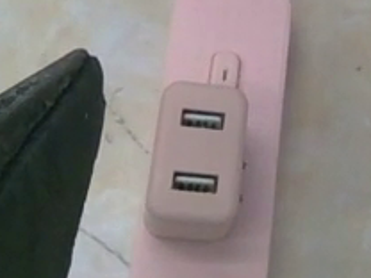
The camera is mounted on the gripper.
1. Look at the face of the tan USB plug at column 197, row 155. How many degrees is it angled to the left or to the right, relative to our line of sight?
0°
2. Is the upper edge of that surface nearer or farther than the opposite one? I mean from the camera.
farther
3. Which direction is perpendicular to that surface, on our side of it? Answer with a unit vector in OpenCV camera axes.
x=-0.01, y=-0.21, z=-0.98
